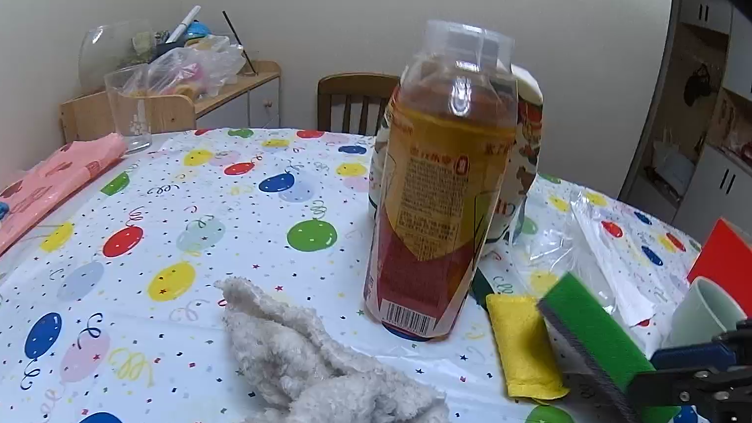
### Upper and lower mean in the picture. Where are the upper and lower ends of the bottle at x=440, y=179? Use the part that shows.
x=467, y=25 and x=405, y=336

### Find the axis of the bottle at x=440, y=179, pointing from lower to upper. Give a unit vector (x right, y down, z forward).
(0.12, -0.91, -0.38)

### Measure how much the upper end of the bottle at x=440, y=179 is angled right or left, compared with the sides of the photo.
Right by 11°

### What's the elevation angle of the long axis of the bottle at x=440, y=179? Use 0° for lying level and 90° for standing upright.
84°

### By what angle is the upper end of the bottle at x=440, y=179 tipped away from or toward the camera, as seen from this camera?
Toward by 19°

